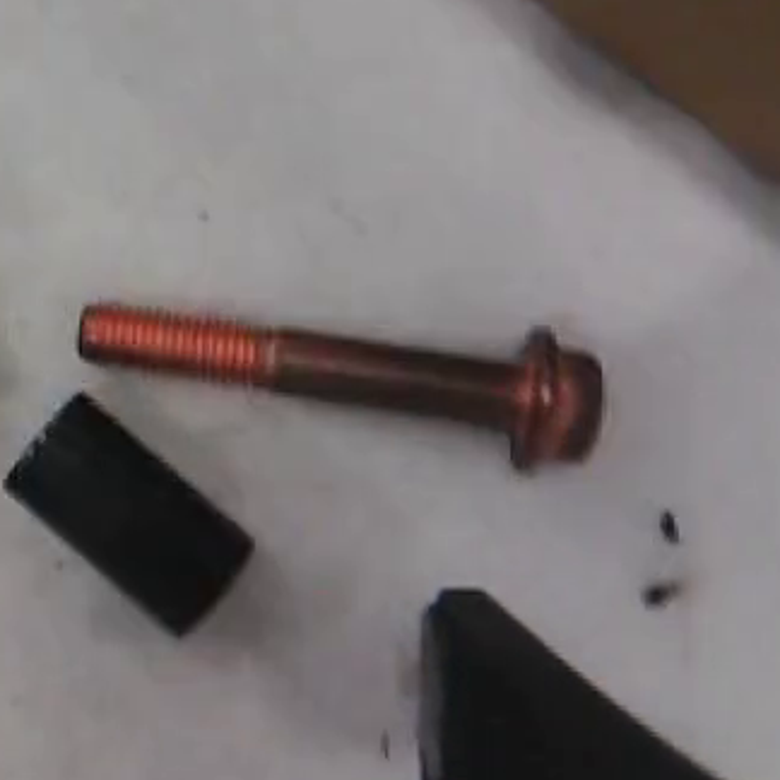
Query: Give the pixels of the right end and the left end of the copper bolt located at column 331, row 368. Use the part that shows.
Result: column 603, row 413 and column 78, row 326
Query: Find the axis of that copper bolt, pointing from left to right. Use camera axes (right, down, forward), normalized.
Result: (0.98, 0.16, 0.13)
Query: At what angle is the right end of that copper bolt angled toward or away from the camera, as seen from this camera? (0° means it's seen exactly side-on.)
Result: 5° away
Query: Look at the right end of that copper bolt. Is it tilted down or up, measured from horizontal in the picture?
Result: down
